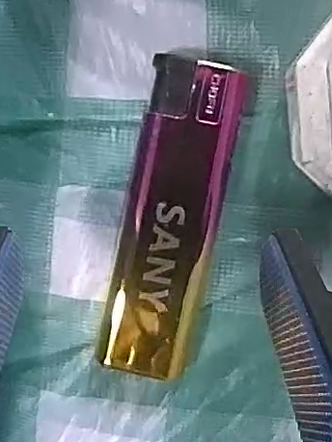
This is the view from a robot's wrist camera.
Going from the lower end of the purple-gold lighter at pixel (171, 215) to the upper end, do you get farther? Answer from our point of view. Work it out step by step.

Ends: upper (202, 52); lower (138, 376)
Axis, lower to upper (right, down, forward): x=0.19, y=-0.97, z=-0.18
Result: No.

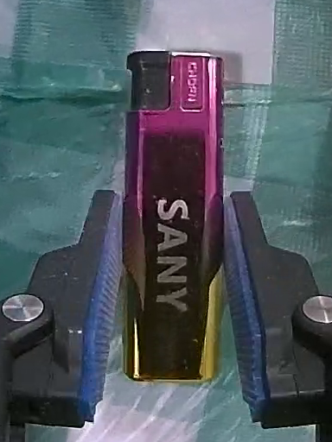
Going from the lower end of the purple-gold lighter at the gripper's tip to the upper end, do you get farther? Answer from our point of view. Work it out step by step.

Ends: upper (179, 52); lower (168, 381)
Axis, lower to upper (right, down, forward): x=0.03, y=-0.98, z=-0.21
Result: No.

